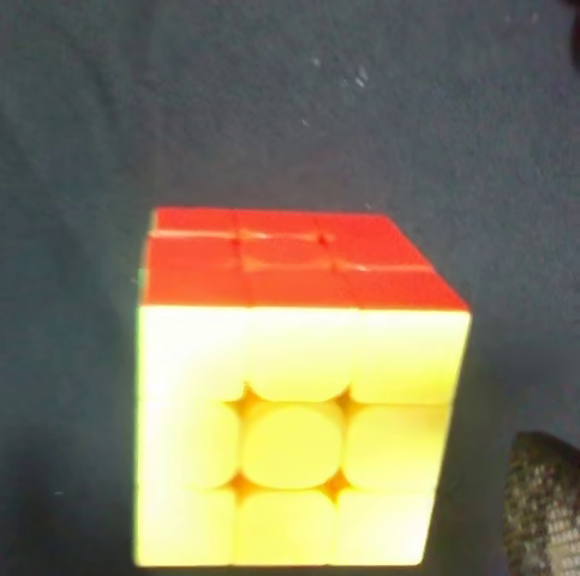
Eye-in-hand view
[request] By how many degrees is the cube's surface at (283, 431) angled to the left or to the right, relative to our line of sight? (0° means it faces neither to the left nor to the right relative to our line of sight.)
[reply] Right by 10°.
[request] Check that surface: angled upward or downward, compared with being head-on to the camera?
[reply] Down.
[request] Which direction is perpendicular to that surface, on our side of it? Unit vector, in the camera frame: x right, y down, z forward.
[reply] [0.16, 0.38, -0.91]
